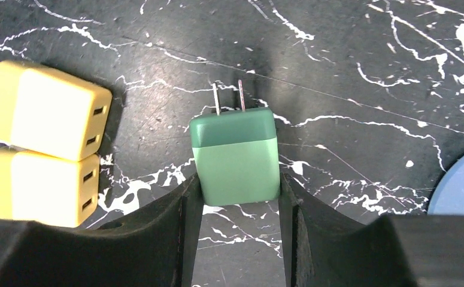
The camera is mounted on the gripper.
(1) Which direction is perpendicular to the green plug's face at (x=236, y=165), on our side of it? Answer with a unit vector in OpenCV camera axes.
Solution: x=-0.08, y=0.29, z=-0.95
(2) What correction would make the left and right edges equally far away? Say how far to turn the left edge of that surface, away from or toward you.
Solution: turn it 4 degrees toward me
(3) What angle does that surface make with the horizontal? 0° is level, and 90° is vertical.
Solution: 3 degrees
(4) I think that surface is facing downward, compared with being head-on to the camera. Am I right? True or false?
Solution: true
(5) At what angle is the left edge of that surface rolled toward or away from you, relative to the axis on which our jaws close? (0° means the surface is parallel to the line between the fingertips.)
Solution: 1 degree away from me
